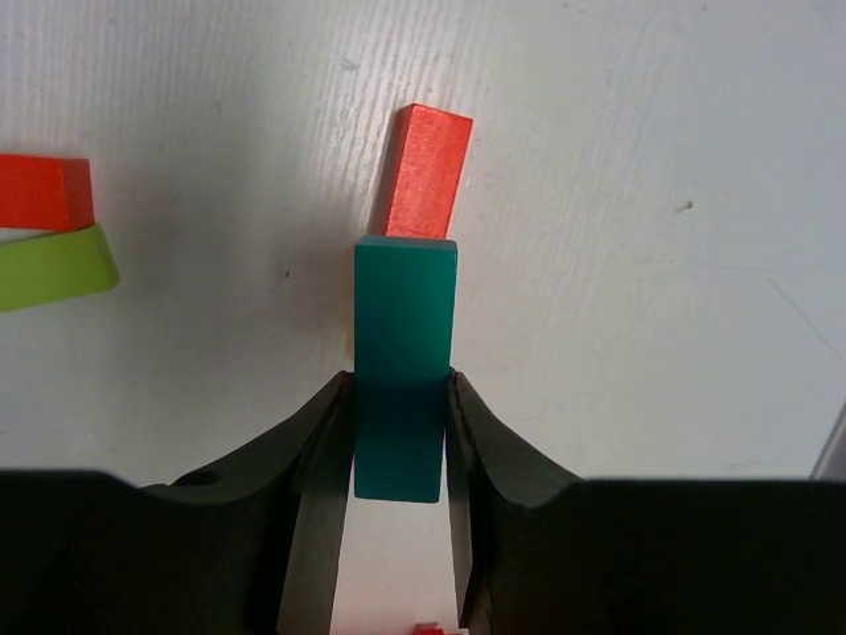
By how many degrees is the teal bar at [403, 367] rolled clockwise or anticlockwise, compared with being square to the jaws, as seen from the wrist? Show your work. Ends: upper [403, 236]; lower [403, 502]
Axis, lower to upper (right, down, forward): (0.01, -0.95, -0.31)
Fingers: (0.01, -0.77, 0.64)
Result: 0 deg
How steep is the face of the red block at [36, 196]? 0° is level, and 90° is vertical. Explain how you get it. Normal (right, down, forward): (0.22, 0.29, -0.93)
Up: (0.22, 0.29, -0.93)
Result: 0 deg
